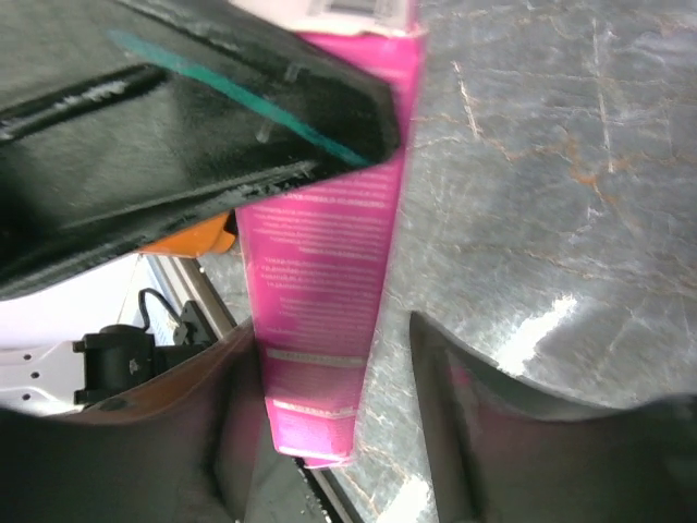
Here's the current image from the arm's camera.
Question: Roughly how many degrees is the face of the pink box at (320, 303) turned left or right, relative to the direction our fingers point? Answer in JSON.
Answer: {"direction": "left", "degrees": 5}

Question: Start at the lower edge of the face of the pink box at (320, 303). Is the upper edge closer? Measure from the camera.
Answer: yes

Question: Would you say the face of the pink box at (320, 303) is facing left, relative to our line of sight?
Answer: yes

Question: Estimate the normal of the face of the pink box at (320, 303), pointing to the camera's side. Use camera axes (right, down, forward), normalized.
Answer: (-0.08, 0.67, -0.74)

